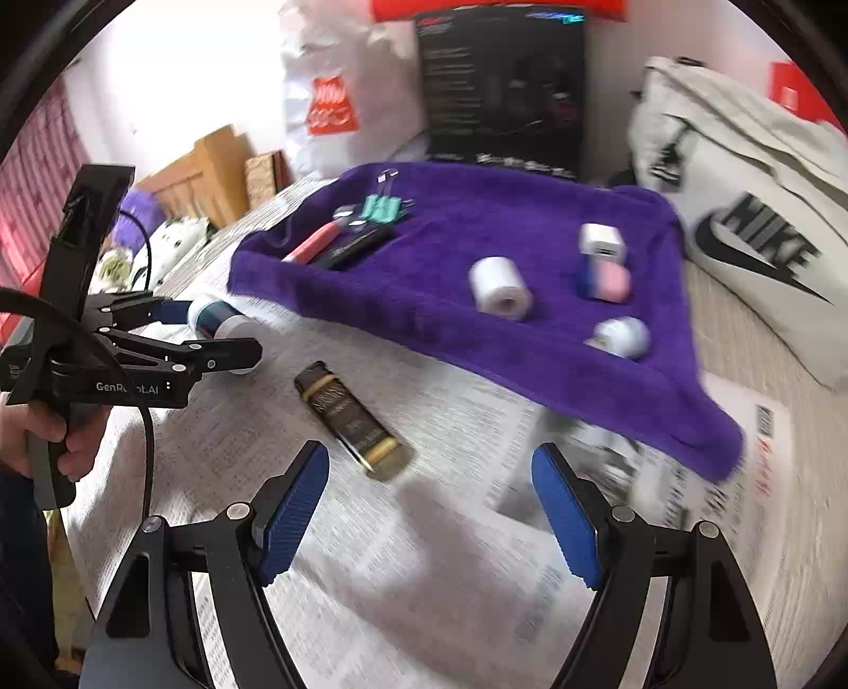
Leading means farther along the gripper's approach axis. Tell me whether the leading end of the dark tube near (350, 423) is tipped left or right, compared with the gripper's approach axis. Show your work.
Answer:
Ends: upper (305, 368); lower (398, 475)
Axis, lower to upper (right, down, forward): (-0.68, -0.51, 0.53)
Fingers: (0.02, -0.21, 0.98)
Result: left
